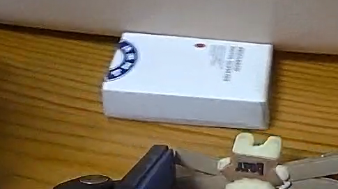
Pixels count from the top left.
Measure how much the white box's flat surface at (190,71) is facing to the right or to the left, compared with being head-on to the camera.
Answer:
7° to the left.
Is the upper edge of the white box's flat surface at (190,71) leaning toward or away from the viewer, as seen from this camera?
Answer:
Away from the viewer.
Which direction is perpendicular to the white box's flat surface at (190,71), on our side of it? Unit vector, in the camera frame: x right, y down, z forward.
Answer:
(-0.13, -0.66, -0.74)
